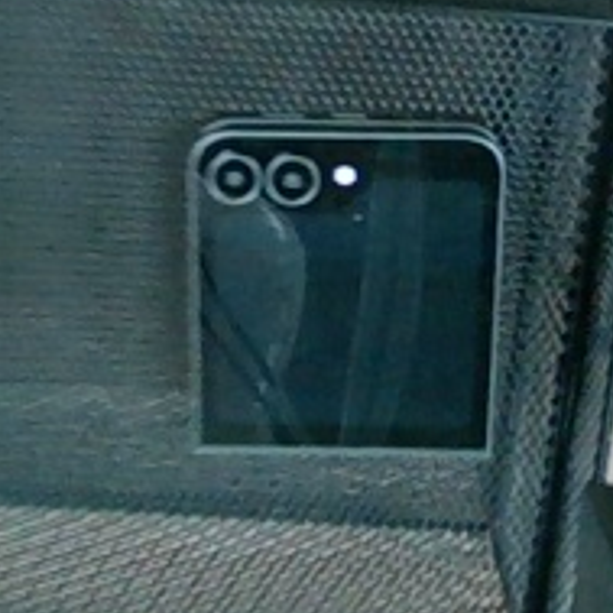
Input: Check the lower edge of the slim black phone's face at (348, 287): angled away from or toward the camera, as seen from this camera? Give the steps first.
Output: Normal (right, down, forward): [-0.05, 0.42, -0.91]
Result: away
